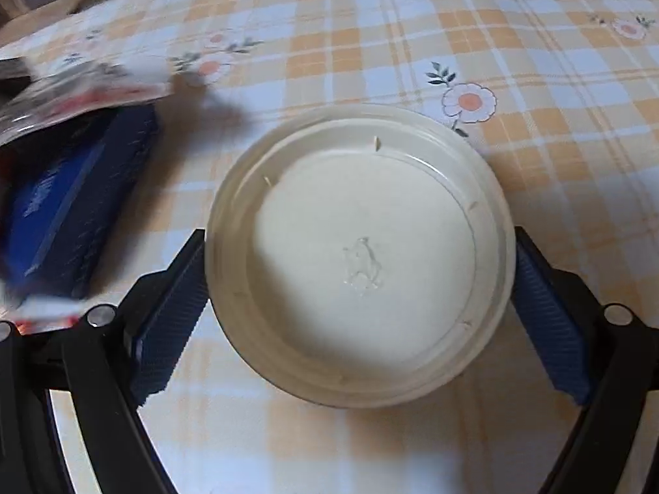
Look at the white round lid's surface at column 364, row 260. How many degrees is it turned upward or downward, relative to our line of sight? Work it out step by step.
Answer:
Normal (right, down, forward): [-0.18, -0.23, -0.96]
Result: 12 deg upward
